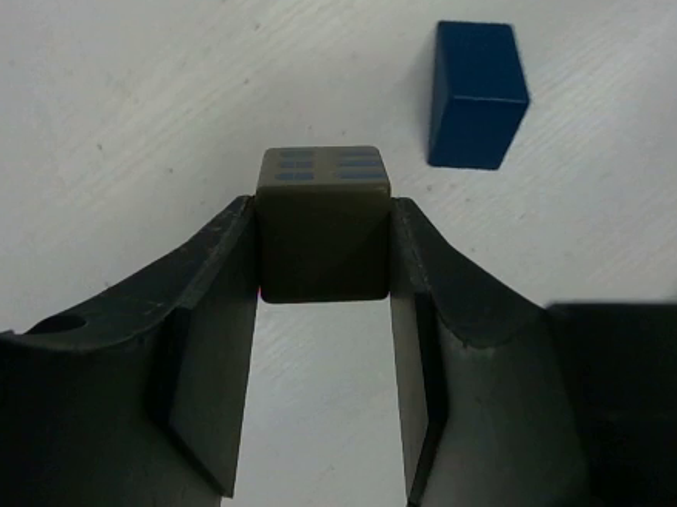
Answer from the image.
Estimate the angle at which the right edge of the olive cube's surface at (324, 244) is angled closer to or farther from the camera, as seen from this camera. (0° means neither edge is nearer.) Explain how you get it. Normal (right, down, forward): x=0.03, y=0.45, z=-0.89
Result: 1 deg farther from the camera
